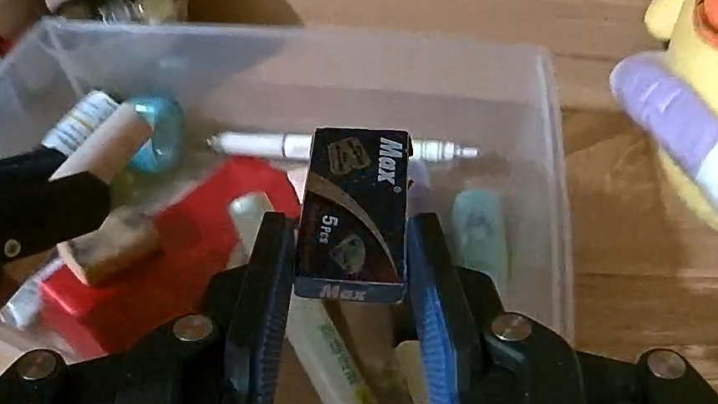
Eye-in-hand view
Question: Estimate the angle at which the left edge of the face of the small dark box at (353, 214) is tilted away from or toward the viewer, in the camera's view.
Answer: 0 degrees.

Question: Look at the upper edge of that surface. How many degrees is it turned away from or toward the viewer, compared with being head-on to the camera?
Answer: 29 degrees away from the viewer.

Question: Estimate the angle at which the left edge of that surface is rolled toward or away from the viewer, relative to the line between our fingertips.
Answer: 1 degree away from the viewer.

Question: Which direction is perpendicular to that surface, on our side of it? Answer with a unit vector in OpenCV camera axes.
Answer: x=0.01, y=-0.50, z=-0.87

